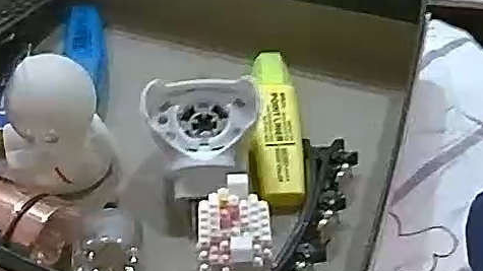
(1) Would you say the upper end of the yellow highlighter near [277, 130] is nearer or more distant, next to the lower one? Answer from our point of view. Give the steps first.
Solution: Ends: upper [273, 51]; lower [280, 209]
Axis, lower to upper (right, down, forward): [0.00, -0.77, 0.64]
Result: more distant
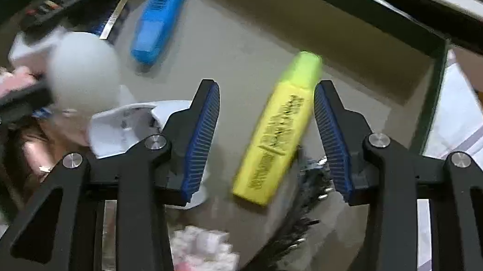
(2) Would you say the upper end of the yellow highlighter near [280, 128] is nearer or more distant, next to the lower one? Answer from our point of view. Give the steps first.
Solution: Ends: upper [309, 52]; lower [248, 202]
Axis, lower to upper (right, down, forward): [0.40, -0.88, 0.24]
Result: more distant
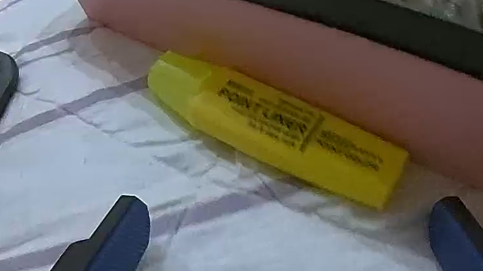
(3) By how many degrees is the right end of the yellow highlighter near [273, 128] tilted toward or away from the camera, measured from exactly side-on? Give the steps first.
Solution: Ends: right [396, 185]; left [151, 68]
Axis, left to right (right, down, forward): [0.80, 0.41, -0.44]
Result: toward the camera by 25°
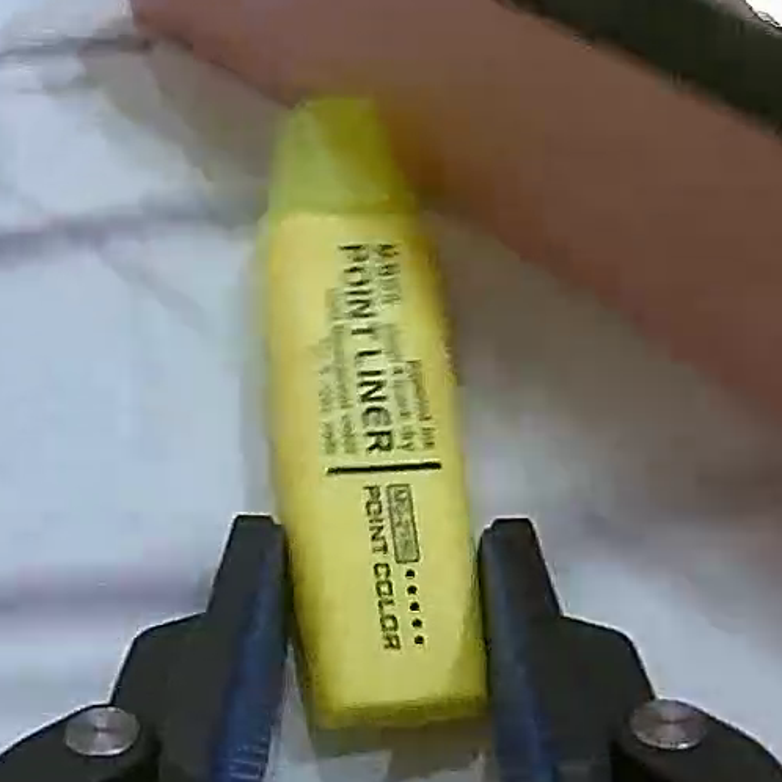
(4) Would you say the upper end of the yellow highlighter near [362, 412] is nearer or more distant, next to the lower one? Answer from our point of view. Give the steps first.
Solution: Ends: upper [322, 99]; lower [404, 725]
Axis, lower to upper (right, down, forward): [-0.13, -0.84, 0.53]
Result: more distant
